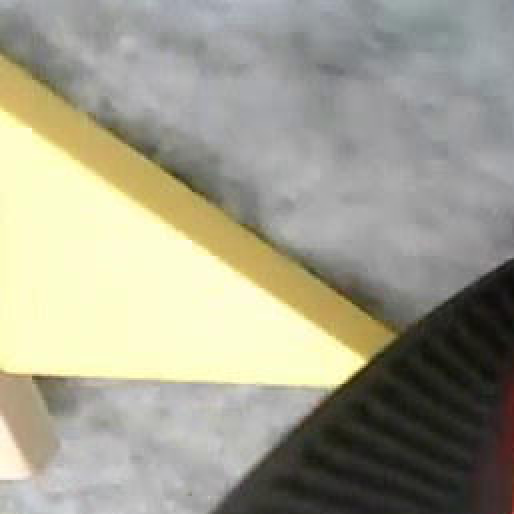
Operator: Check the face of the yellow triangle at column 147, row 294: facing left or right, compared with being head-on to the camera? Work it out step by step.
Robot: Normal (right, down, forward): x=-0.39, y=0.60, z=-0.70
Result: Left.
